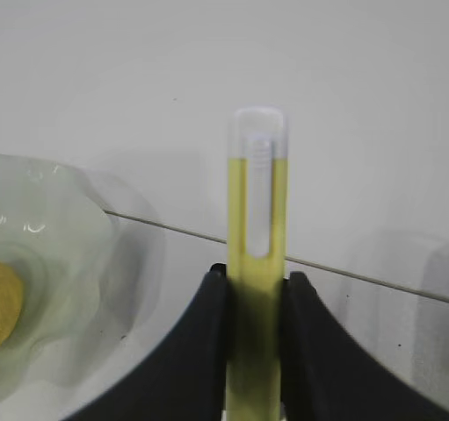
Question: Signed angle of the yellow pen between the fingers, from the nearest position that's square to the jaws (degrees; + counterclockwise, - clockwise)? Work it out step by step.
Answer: Ends: upper column 257, row 107; lower column 256, row 420
Axis, lower to upper (right, down, forward): x=0.00, y=-1.00, z=-0.04
Fingers: x=0.04, y=-0.45, z=0.89
Result: 0

